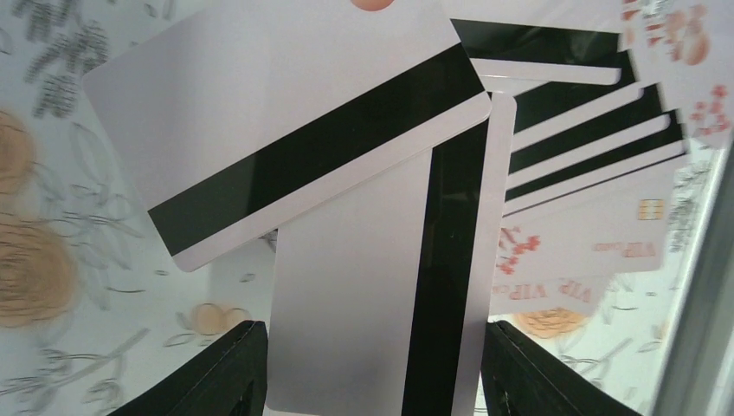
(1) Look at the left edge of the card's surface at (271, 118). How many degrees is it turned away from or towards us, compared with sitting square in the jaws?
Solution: 0°
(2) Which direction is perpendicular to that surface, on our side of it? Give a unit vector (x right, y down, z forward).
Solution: [-0.02, 0.08, -1.00]
